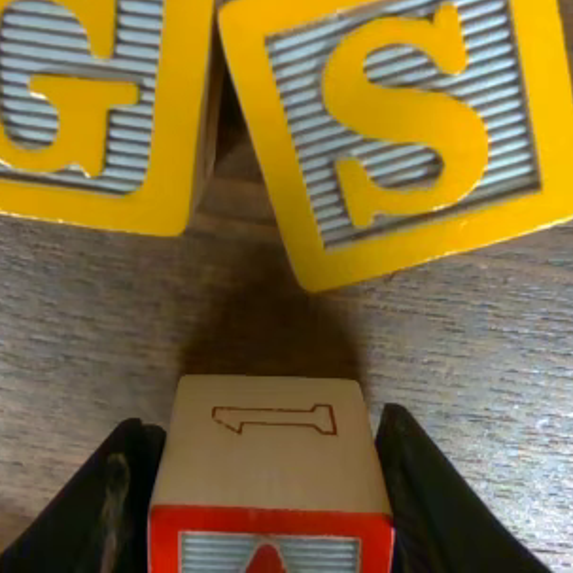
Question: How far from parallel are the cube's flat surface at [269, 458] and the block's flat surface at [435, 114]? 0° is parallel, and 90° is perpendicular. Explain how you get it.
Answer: Normal (right, down, forward): (0.04, -0.91, -0.41)
Other normal: (0.01, 0.39, -0.92)
Result: 88 deg.

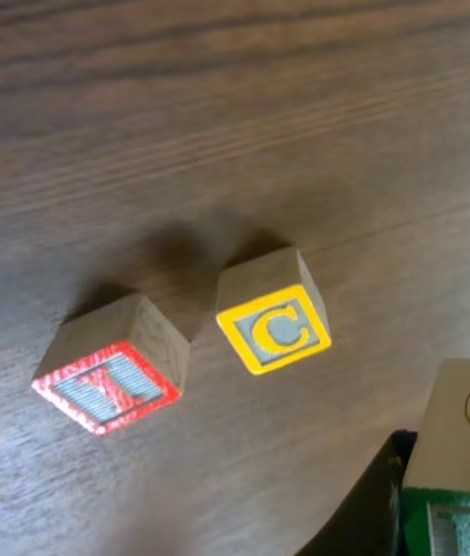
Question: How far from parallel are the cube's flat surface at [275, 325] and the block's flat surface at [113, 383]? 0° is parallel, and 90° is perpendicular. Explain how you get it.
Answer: Normal (right, down, forward): (-0.06, 0.52, -0.85)
Other normal: (-0.06, 0.48, -0.88)
Result: 3 deg.

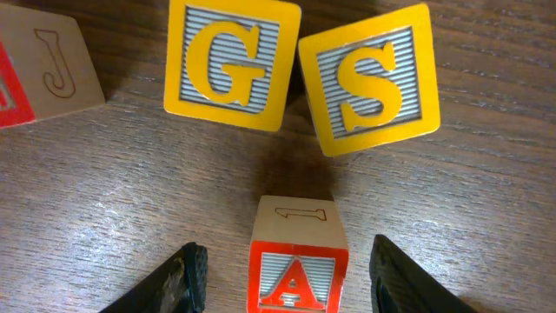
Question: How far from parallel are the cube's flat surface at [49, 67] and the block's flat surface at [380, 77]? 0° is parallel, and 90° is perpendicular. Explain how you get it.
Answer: Normal (right, down, forward): (0.98, -0.16, -0.14)
Other normal: (-0.07, 0.33, -0.94)
Result: 89 deg.

